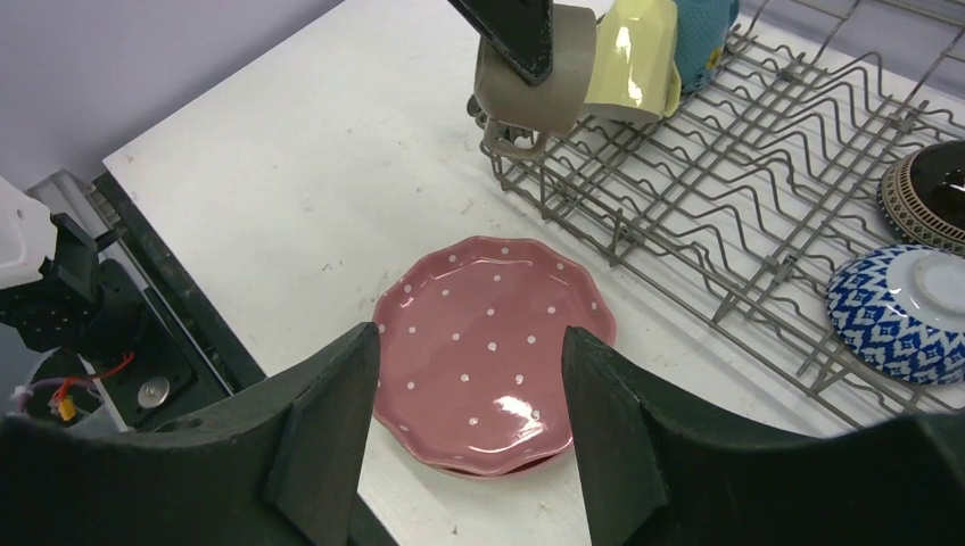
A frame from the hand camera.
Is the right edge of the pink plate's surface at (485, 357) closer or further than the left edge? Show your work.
Normal (right, down, forward): x=-0.17, y=-0.53, z=-0.83
Result: closer
